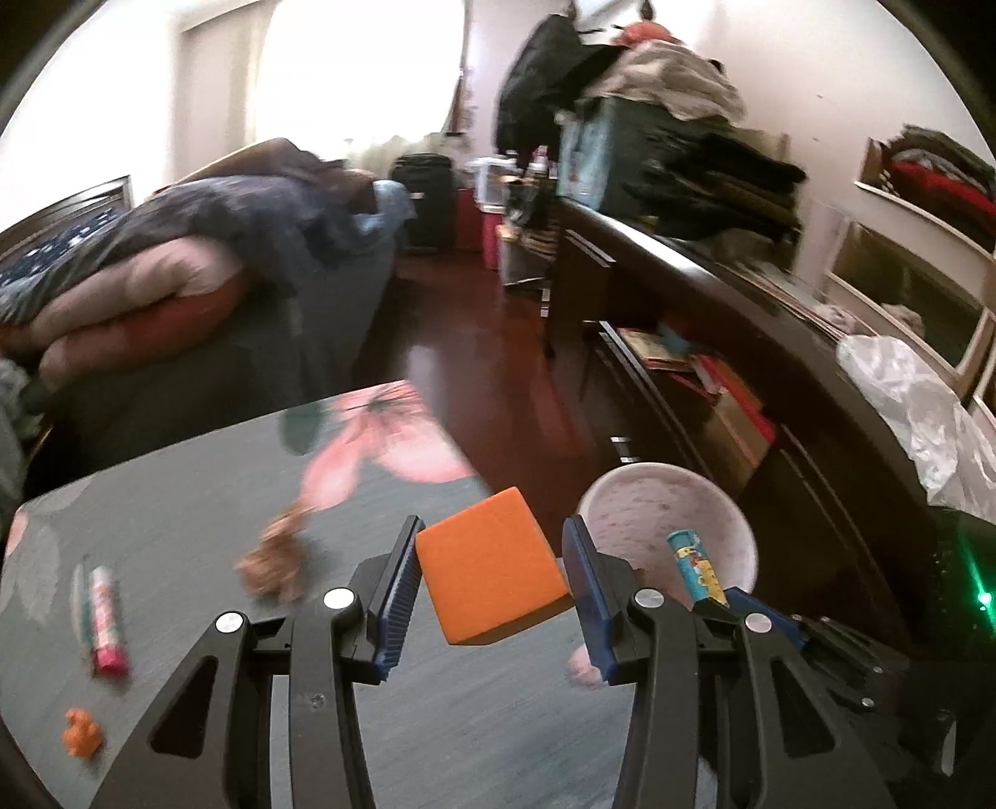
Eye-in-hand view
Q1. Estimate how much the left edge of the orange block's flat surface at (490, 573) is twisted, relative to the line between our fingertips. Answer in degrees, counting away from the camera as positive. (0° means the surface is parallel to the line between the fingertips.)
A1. 9

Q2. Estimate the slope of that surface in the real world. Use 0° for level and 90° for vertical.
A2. 16 deg

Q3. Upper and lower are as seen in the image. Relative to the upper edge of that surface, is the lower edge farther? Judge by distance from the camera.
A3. no

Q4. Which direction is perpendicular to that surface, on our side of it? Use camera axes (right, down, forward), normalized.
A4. x=-0.13, y=-0.68, z=-0.72

